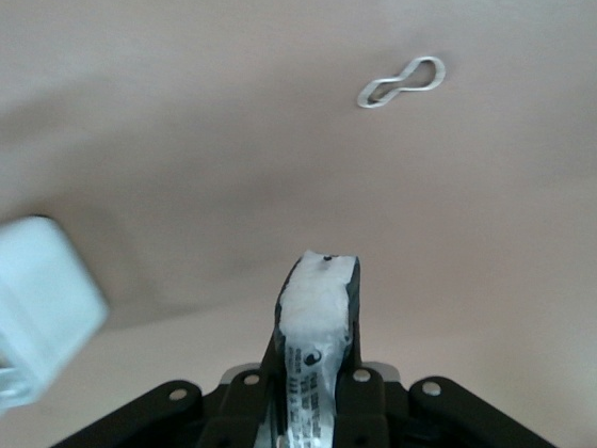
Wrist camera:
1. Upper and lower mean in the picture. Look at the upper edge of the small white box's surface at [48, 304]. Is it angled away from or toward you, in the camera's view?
away
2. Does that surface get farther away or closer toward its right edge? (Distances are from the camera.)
farther away
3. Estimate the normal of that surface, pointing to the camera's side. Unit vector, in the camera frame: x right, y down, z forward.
[0.93, -0.26, -0.26]
